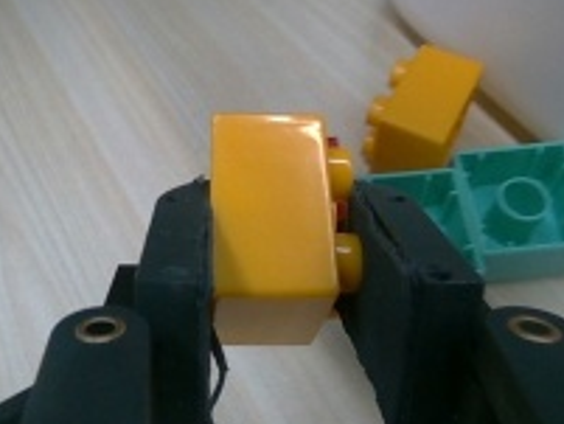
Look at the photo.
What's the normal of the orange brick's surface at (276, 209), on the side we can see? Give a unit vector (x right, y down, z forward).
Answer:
[0.06, -0.39, -0.92]
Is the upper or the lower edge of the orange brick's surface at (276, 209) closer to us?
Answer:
The lower edge.
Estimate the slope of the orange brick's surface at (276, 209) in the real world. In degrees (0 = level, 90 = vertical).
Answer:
8°.
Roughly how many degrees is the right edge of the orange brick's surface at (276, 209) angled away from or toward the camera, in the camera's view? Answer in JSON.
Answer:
{"direction": "away", "degrees": 3}
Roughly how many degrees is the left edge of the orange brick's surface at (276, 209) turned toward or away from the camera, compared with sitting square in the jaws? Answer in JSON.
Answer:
{"direction": "away", "degrees": 2}
